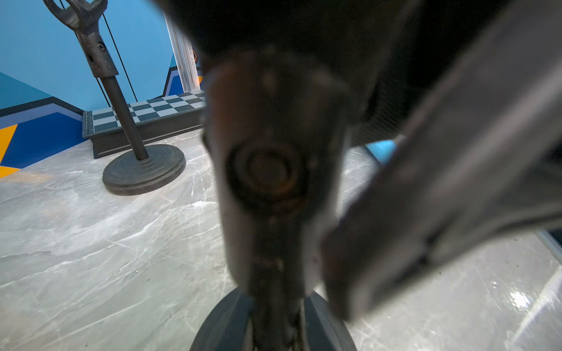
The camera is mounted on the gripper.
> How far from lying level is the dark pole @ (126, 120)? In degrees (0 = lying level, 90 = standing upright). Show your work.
Ends: upper (107, 76); lower (143, 159)
Axis, lower to upper (right, down, forward): (-0.02, -0.82, -0.57)
Up: (0.00, -0.81, -0.59)
Result: 88 degrees
